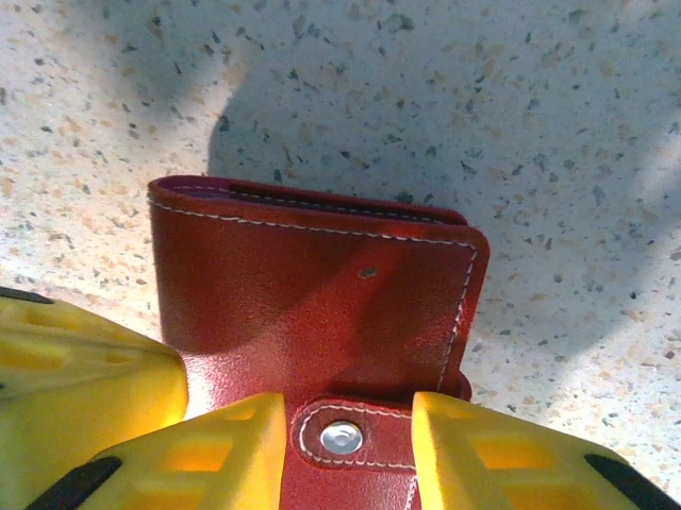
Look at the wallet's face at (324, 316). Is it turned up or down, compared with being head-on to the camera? down
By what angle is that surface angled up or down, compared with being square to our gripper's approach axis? 5° up
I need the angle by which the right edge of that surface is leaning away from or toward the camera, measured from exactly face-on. 6° toward the camera
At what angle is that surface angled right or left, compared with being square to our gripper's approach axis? 3° left
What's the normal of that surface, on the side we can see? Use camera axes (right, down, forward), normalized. (-0.06, 0.35, -0.93)
